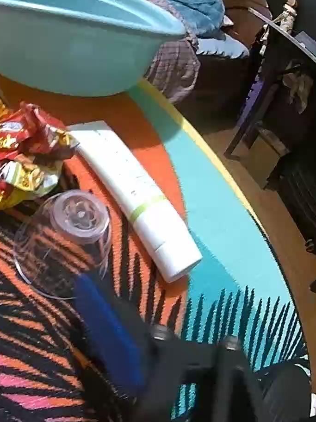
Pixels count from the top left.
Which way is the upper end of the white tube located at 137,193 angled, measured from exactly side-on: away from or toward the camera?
away from the camera

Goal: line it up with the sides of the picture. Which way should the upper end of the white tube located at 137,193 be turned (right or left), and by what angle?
turn it right by 34°

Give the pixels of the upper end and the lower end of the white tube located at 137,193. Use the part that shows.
79,117 and 185,273

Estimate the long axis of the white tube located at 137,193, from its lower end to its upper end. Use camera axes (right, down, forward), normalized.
[-0.55, -0.76, 0.36]

